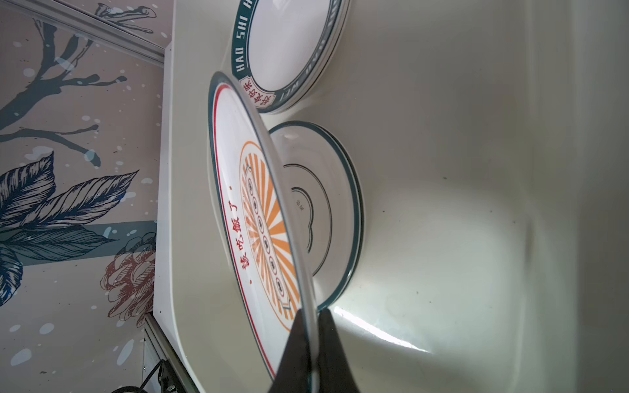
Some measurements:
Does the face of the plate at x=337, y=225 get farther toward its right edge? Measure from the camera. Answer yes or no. No.
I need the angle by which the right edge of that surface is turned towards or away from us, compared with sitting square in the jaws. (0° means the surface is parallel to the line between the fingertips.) 57° towards us.
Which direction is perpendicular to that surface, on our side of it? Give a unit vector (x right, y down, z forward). x=-0.83, y=-0.01, z=-0.55
